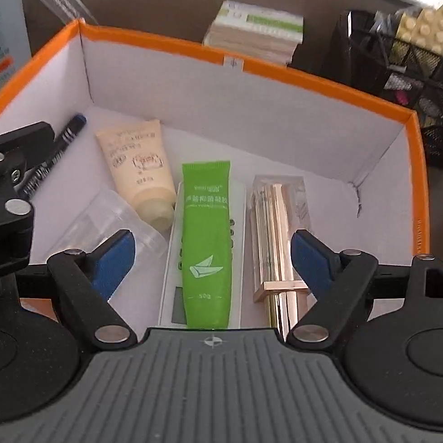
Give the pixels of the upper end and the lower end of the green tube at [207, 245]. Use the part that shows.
[208, 161] and [206, 328]

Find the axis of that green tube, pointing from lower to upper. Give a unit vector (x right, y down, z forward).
[-0.01, -0.87, 0.50]

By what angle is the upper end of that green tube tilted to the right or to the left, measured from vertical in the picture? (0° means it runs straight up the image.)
to the right by 1°

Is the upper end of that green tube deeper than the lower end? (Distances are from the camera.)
yes

